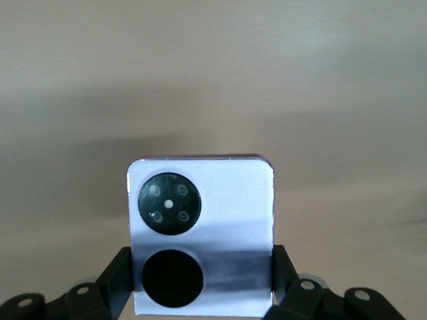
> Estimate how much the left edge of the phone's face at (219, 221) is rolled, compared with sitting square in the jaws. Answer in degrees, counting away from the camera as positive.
-2
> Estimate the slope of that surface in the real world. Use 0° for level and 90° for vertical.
15°.
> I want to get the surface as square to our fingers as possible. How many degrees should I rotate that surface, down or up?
Turn it 4° down.
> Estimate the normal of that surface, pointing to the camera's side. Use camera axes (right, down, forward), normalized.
[0.01, 0.06, -1.00]
